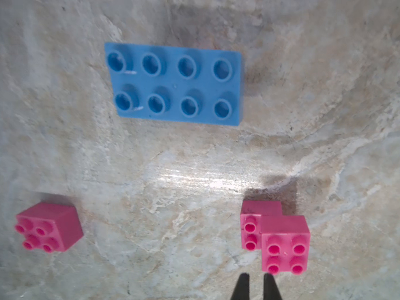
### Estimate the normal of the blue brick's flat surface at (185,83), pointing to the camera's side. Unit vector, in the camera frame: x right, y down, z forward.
[-0.32, 0.30, -0.90]

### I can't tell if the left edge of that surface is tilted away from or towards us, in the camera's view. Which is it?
away

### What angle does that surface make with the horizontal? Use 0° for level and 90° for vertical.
1 degree

